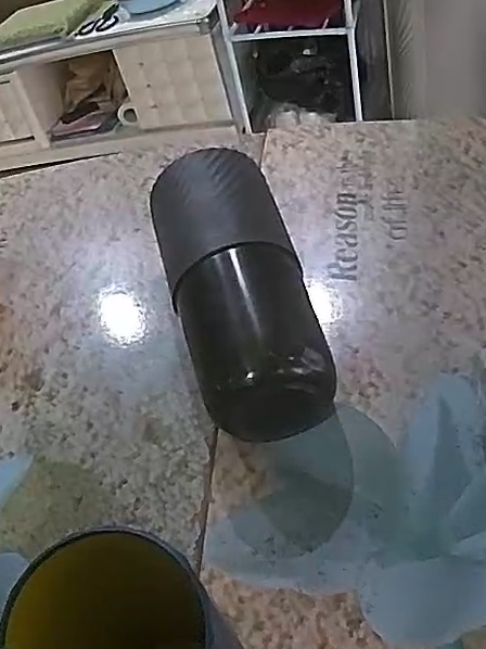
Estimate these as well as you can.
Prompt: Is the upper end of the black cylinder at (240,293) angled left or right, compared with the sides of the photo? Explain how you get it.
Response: Ends: upper (194,151); lower (287,436)
Result: Left

